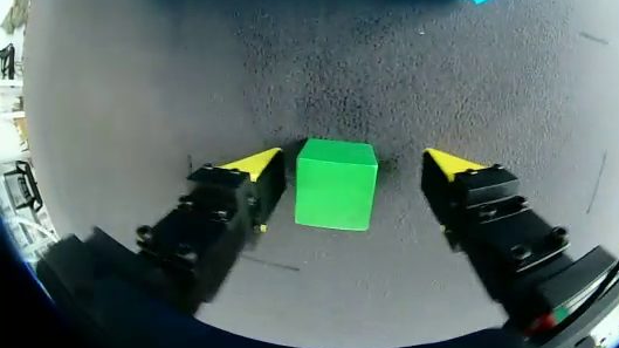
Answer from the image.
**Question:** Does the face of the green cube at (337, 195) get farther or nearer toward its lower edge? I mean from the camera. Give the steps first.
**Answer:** Normal (right, down, forward): [-0.09, 0.36, -0.93]
Result: Farther

